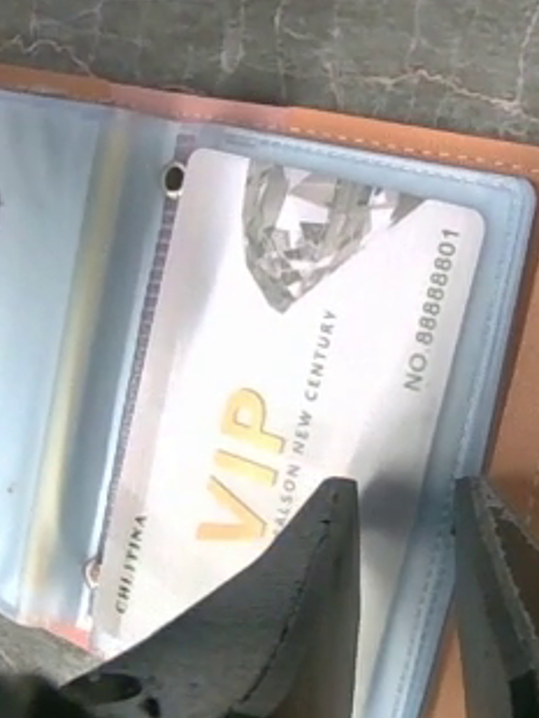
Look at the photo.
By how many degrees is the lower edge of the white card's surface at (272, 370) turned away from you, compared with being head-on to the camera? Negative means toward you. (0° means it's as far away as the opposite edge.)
-1

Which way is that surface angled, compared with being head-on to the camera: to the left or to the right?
left

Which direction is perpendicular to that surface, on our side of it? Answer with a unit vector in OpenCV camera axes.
x=-0.54, y=-0.03, z=-0.84

